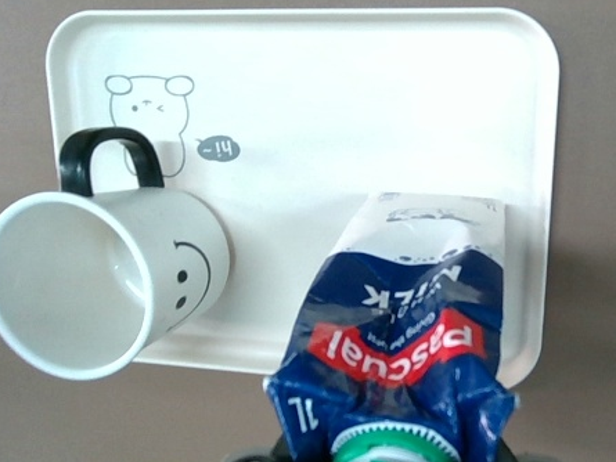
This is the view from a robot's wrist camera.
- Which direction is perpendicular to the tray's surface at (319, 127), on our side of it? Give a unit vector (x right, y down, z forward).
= (-0.36, 0.17, -0.92)
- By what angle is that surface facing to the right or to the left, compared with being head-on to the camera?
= left by 20°
